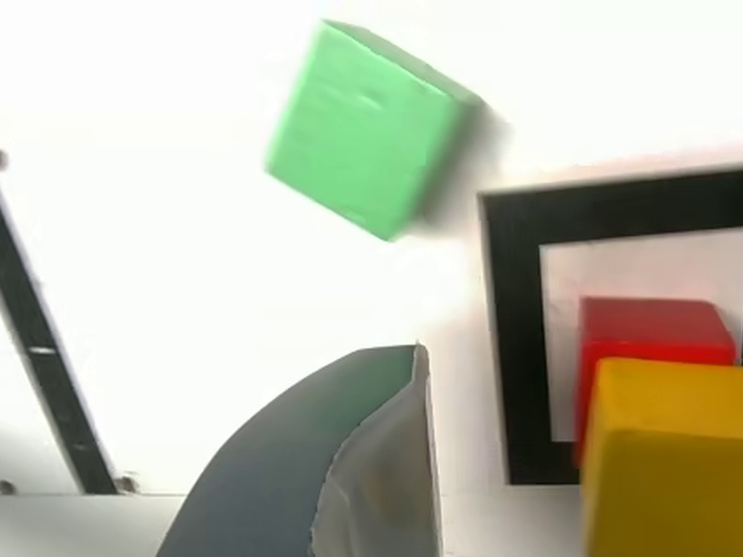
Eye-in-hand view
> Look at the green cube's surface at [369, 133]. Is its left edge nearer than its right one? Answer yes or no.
no
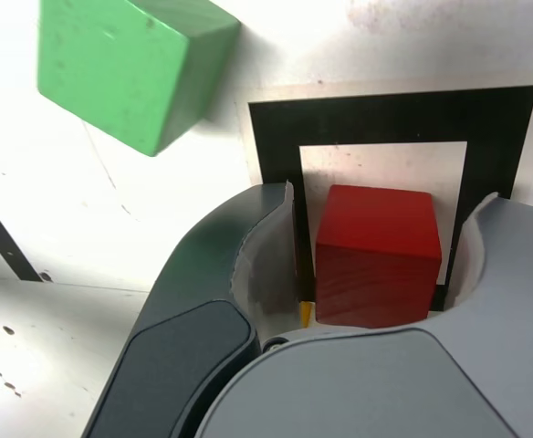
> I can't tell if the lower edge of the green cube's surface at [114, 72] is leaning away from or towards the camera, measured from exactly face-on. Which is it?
away
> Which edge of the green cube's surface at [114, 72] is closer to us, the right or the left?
right
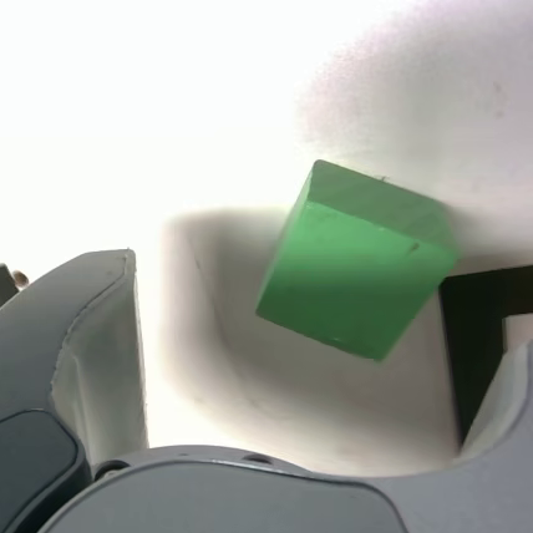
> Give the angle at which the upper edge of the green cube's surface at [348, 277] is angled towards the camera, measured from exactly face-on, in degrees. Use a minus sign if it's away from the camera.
27
